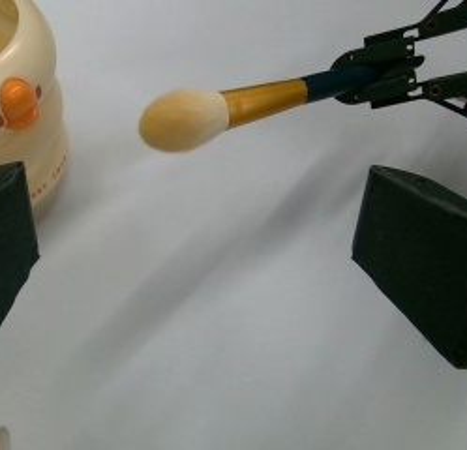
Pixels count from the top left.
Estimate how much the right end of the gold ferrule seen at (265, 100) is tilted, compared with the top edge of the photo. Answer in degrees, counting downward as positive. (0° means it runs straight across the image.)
-15
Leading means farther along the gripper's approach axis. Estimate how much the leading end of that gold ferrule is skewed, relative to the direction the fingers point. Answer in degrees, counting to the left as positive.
-57
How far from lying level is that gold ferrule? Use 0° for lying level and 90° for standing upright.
7°
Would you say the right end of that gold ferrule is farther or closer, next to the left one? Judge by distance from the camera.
farther
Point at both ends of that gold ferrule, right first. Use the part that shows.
(307, 89) and (226, 111)
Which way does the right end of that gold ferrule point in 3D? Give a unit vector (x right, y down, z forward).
[0.75, -0.34, 0.57]
